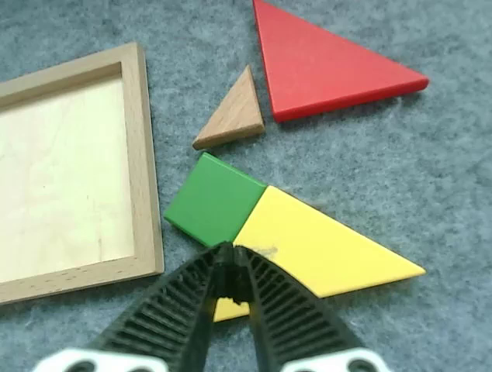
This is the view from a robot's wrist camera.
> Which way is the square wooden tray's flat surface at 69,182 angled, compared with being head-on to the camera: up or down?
up
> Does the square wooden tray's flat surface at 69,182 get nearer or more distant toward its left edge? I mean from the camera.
more distant
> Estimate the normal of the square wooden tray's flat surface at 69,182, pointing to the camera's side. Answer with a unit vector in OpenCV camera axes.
(-0.23, -0.27, -0.94)
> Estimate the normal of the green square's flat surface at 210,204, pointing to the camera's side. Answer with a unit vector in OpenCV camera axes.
(-0.25, -0.28, -0.93)
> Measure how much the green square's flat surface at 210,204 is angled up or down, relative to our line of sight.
up by 14 degrees
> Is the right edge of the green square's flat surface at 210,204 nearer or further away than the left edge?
nearer
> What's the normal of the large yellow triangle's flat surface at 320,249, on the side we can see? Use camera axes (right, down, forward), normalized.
(-0.22, -0.26, -0.94)
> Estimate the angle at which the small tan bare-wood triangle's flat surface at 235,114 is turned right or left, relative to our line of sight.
left by 17 degrees
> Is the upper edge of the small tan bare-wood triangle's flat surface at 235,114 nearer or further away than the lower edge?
further away
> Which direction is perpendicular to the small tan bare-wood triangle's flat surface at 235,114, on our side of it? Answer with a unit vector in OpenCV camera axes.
(-0.23, -0.34, -0.91)
